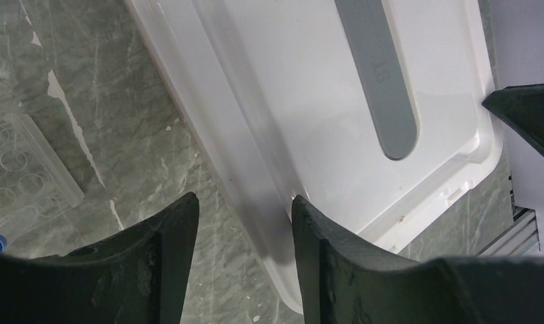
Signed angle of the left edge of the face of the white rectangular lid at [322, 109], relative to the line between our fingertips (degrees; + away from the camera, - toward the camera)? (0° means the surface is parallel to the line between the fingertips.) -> -24
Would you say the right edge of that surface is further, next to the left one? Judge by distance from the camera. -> Yes.
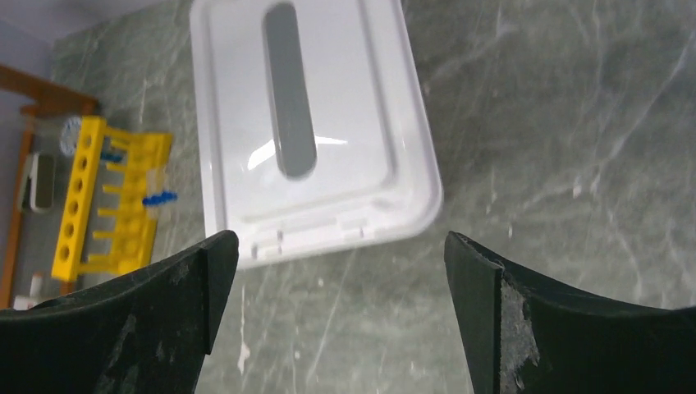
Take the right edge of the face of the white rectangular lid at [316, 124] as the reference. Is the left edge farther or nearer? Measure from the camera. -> Farther.
